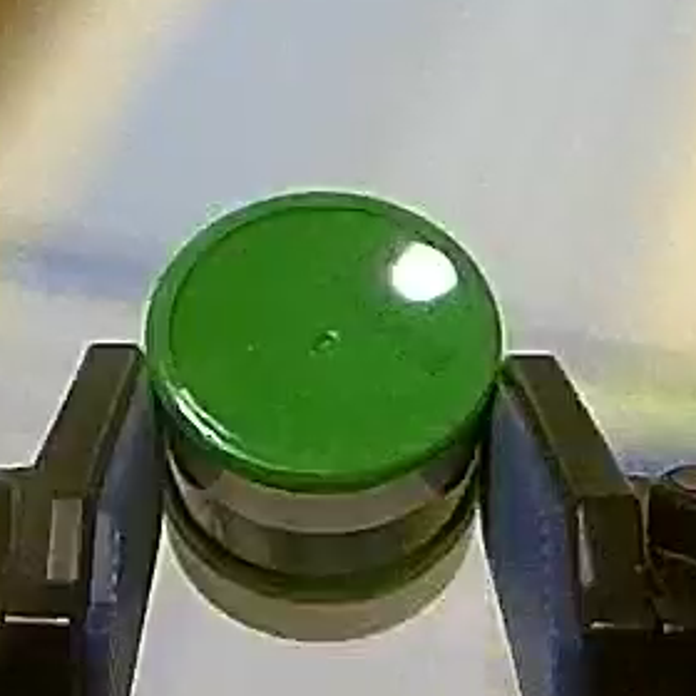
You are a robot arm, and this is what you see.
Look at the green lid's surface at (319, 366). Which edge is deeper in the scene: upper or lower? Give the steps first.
Normal (right, down, forward): [0.04, -0.55, -0.84]
Result: Upper.
